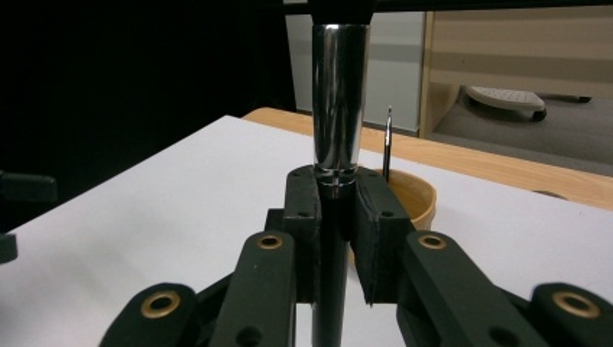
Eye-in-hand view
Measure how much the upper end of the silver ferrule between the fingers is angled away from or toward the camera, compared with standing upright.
10° away.
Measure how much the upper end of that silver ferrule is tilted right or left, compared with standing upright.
8° right.
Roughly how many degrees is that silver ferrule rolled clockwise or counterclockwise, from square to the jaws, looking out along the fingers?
1° clockwise.
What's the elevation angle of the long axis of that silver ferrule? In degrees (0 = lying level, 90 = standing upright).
77°.
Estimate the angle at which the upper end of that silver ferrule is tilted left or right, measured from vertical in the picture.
3° right.
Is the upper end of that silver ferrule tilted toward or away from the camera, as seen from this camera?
Toward.
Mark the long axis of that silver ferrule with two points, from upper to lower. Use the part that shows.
(344, 24) and (333, 197)
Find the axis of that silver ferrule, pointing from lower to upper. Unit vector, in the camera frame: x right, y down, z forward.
[0.02, -0.91, -0.42]
